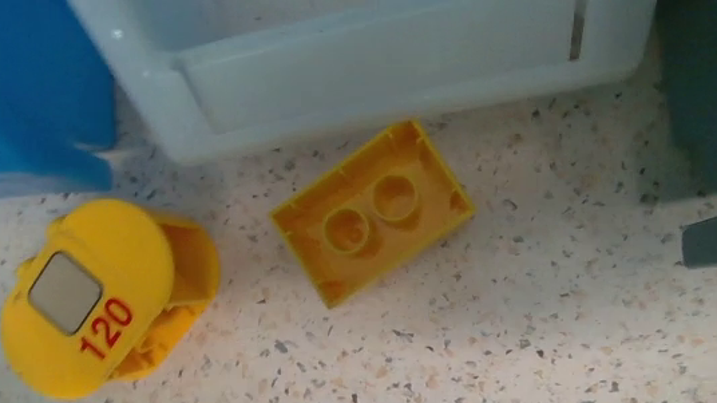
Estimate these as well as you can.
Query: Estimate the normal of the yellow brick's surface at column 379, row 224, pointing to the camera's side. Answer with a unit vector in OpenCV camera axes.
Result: [-0.10, -0.14, -0.99]
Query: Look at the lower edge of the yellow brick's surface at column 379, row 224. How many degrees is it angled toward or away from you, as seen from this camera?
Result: 6 degrees toward
